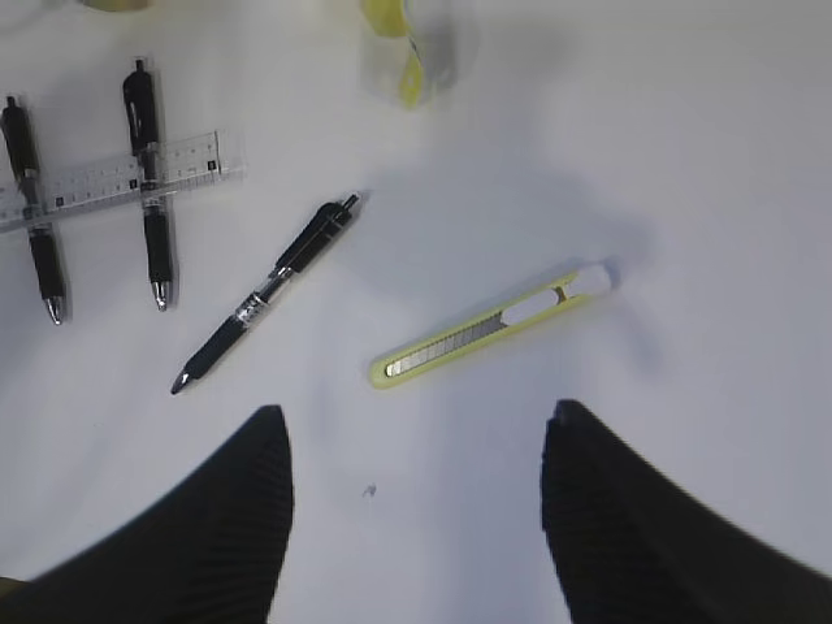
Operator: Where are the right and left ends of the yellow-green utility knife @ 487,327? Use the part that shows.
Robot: 609,273 and 370,379
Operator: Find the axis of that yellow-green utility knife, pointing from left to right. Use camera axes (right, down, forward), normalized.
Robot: [0.86, -0.41, -0.30]
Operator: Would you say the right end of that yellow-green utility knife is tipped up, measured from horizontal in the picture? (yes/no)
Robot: Yes
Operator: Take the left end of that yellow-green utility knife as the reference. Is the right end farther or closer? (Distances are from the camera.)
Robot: Closer
